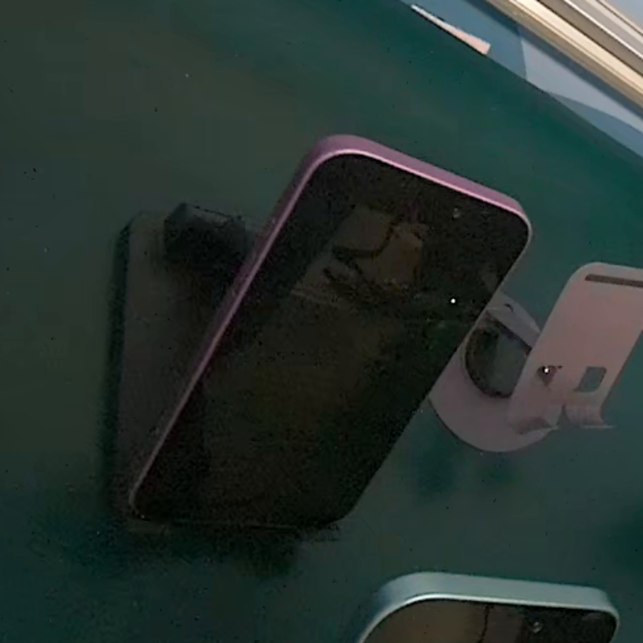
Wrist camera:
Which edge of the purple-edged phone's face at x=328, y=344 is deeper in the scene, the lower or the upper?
lower
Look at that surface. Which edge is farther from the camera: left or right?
right
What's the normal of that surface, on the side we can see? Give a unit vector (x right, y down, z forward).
[0.14, 0.66, -0.74]
